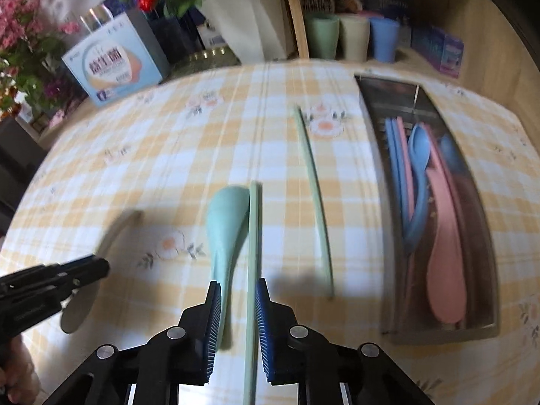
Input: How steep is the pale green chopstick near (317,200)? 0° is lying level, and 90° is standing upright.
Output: 0 degrees
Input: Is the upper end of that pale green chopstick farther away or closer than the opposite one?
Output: farther away
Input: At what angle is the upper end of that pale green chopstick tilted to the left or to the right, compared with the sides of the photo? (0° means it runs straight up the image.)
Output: left by 10 degrees
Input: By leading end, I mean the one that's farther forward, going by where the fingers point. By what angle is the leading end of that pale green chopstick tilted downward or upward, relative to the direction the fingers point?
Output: up by 48 degrees
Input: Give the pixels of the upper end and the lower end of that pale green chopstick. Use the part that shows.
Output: (294,105) and (330,298)
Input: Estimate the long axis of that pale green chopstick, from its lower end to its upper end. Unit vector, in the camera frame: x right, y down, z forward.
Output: (-0.04, -0.82, 0.57)
